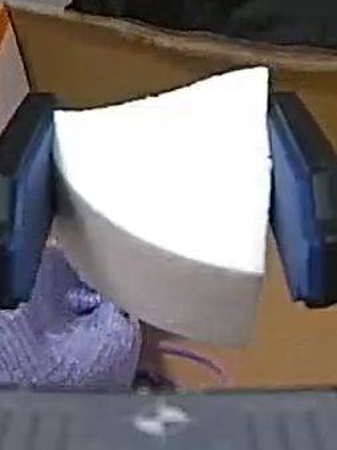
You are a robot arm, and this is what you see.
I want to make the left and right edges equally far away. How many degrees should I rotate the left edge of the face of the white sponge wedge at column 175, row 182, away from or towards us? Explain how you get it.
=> Normal (right, down, forward): (0.00, -0.54, -0.84)
Result: 0°
